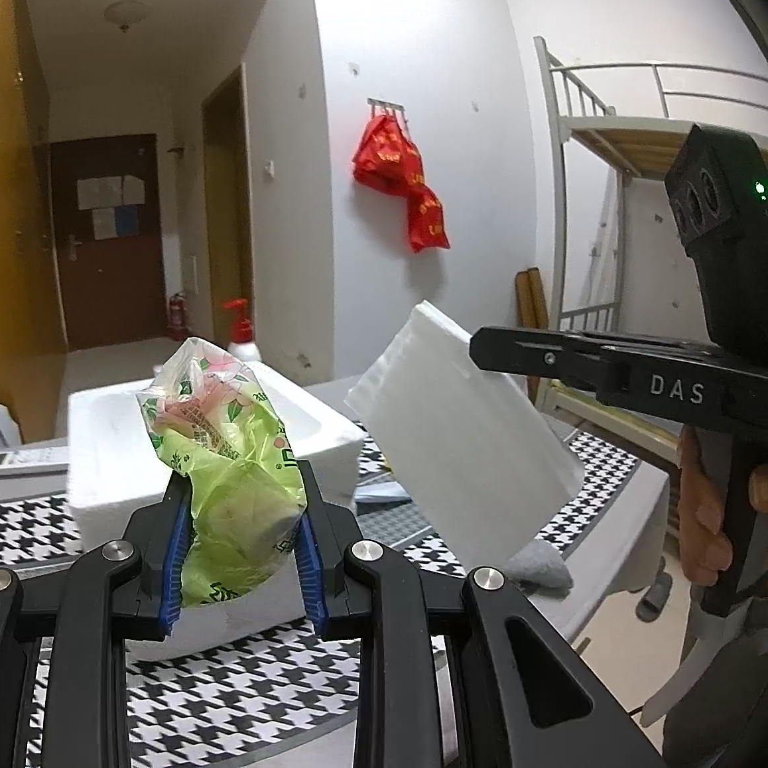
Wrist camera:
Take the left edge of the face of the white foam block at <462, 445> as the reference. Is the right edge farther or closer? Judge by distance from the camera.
Closer.
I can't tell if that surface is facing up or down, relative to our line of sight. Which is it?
Down.
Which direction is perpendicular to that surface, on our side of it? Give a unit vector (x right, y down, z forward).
[-0.48, 0.15, -0.87]
